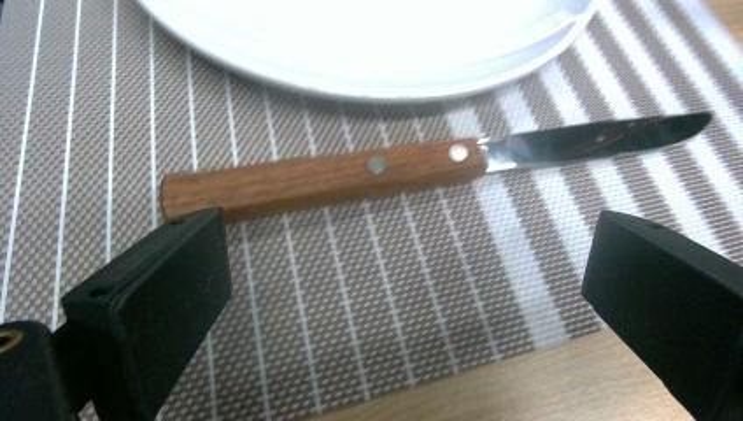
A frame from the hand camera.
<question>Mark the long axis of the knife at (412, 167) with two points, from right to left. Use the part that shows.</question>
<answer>(710, 123) and (161, 205)</answer>
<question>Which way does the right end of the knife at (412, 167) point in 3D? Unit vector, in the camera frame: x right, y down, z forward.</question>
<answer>[0.95, -0.17, 0.27]</answer>
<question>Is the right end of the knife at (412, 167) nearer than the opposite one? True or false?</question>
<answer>False</answer>
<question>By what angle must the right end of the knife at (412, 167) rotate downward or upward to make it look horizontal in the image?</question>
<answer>Turn it 8 deg down</answer>
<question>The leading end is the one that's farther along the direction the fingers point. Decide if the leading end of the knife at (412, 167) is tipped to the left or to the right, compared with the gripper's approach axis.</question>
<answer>Right</answer>
